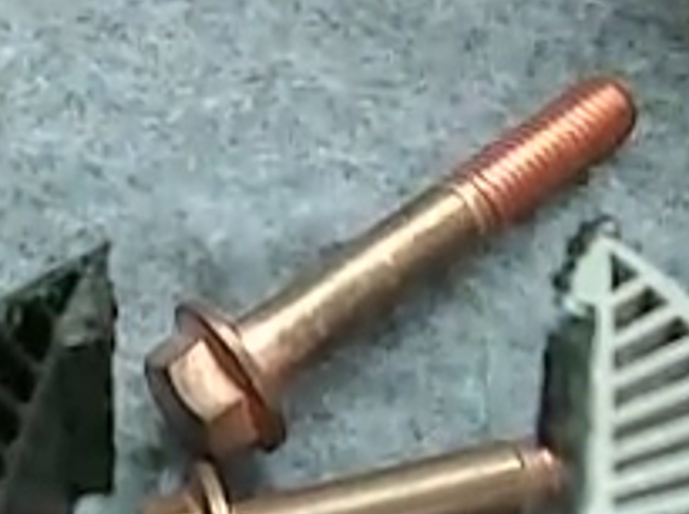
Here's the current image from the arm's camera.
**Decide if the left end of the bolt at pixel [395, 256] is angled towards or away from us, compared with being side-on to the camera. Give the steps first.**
Ends: left [164, 418]; right [629, 92]
Axis, right to left (right, down, forward): [-0.76, 0.52, -0.38]
Result: towards

